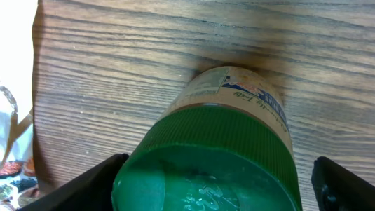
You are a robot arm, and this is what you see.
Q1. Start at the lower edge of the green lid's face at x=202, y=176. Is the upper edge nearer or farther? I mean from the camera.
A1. nearer

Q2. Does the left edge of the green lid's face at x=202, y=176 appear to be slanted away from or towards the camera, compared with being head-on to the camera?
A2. away from the camera

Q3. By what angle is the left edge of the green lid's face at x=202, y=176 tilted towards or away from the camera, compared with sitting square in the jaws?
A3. 6° away from the camera

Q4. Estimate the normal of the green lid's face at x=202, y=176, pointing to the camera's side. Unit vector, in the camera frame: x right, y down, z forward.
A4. (-0.24, 0.38, -0.89)

